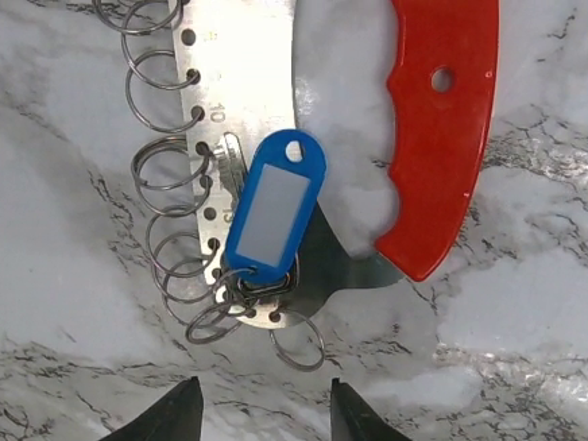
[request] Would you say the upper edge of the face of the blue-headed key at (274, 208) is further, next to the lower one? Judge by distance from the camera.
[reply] nope
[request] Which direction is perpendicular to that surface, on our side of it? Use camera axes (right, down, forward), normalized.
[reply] x=-0.02, y=0.20, z=-0.98
